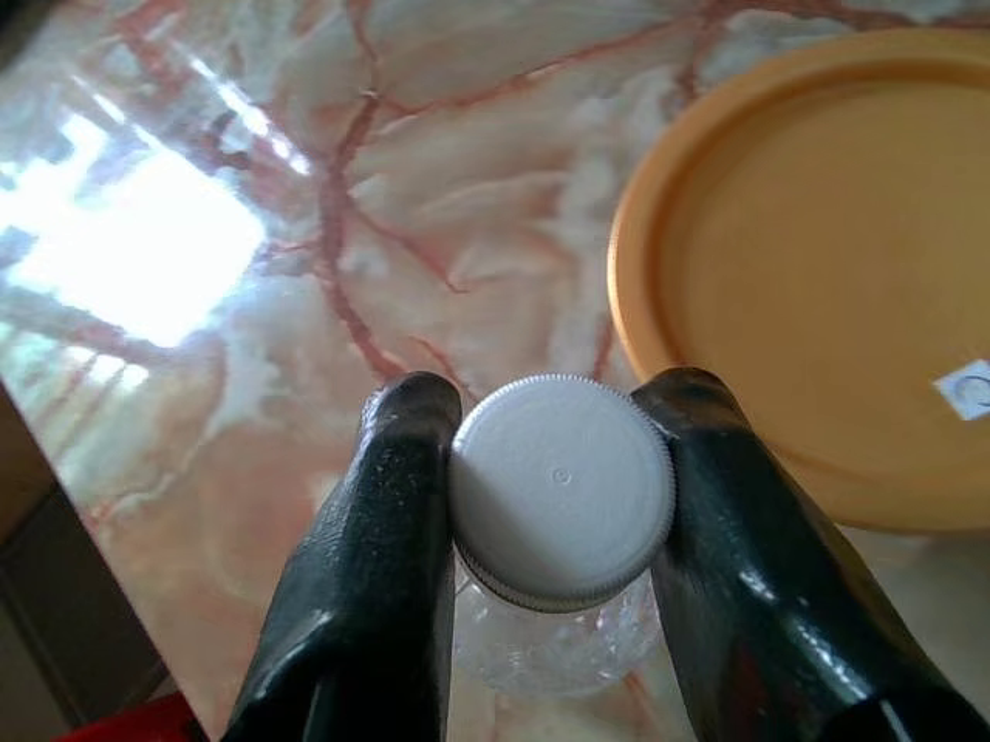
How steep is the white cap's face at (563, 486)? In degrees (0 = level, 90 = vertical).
13°
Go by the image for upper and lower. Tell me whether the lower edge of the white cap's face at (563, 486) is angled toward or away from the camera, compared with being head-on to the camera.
toward
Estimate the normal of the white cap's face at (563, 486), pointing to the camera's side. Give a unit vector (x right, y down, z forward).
(-0.09, -0.40, -0.91)
